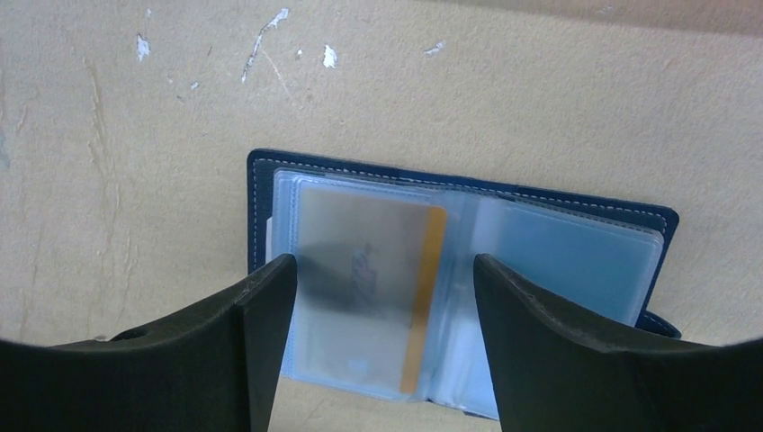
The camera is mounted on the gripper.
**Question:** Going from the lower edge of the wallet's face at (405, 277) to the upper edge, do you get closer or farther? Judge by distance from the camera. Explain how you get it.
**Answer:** Normal (right, down, forward): [-0.17, 0.29, -0.94]
Result: closer

